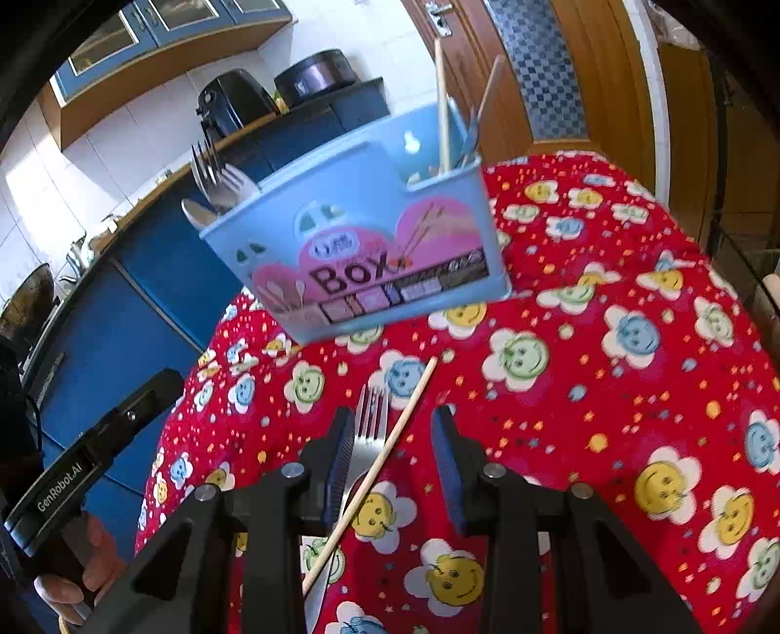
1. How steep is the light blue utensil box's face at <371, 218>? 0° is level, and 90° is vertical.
89 degrees
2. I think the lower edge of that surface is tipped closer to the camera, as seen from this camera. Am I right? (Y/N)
N
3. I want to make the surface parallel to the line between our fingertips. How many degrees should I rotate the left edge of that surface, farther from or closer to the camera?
turn it 1 degree farther from the camera
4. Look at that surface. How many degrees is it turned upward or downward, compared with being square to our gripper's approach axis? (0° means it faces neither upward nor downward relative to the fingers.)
34 degrees down
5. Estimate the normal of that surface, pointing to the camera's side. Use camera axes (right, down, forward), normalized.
[0.01, 0.70, -0.72]
